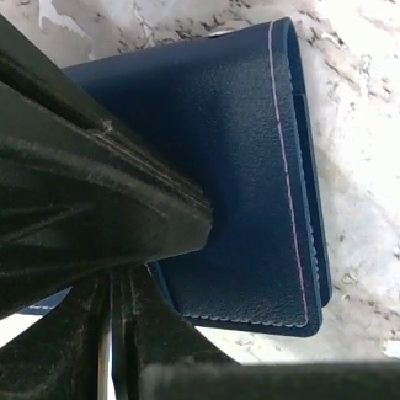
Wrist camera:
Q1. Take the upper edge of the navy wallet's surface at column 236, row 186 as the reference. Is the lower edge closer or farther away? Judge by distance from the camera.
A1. farther away

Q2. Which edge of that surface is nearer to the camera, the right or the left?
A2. right

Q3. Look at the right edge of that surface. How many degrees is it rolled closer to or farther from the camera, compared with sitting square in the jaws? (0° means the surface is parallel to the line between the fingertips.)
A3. closer by 28°

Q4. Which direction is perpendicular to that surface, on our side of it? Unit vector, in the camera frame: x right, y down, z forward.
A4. (-0.37, 0.33, -0.87)

